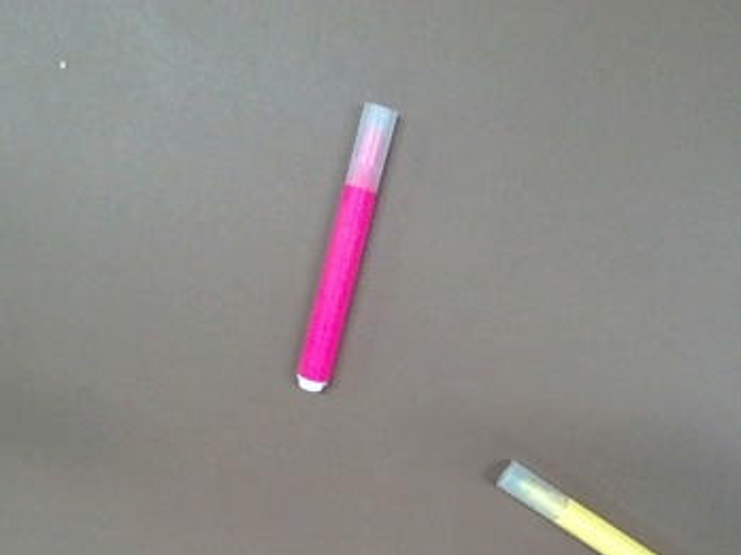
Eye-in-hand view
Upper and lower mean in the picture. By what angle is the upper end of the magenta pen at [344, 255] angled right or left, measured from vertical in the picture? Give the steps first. Ends: upper [381, 106]; lower [311, 391]
Result: 14 degrees right
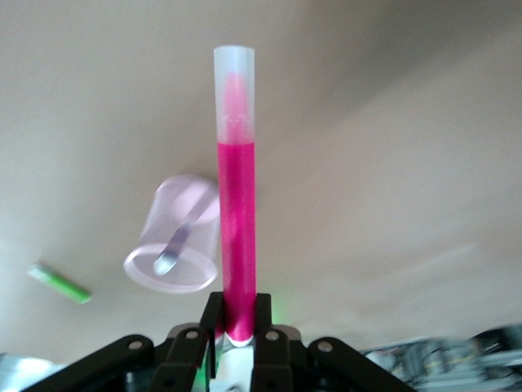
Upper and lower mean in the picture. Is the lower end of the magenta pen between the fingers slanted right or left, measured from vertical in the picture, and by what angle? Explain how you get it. Ends: lower [240, 346]; upper [233, 46]
Result: 1 degree right
